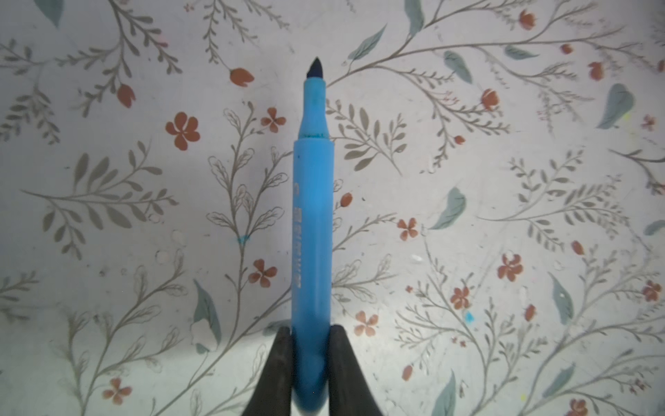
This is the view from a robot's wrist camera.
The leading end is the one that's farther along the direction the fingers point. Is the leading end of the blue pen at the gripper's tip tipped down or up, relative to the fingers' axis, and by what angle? 66 degrees up
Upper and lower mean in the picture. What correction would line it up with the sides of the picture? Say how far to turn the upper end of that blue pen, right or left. turn it 1 degree left
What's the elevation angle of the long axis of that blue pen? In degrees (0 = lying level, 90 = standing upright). 3 degrees
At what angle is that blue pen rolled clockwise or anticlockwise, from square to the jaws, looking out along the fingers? 1 degree clockwise
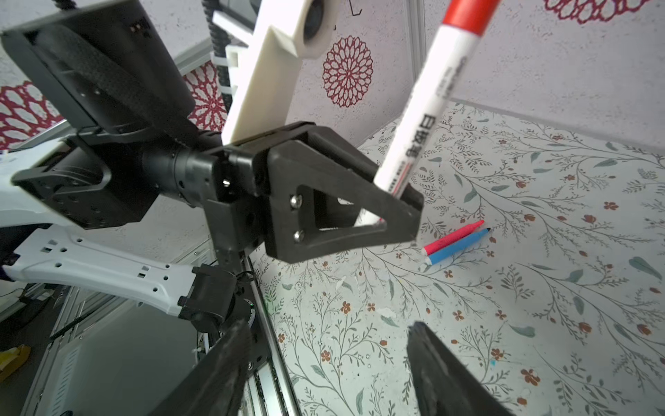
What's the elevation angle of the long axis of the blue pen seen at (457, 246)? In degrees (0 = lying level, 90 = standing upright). 2 degrees
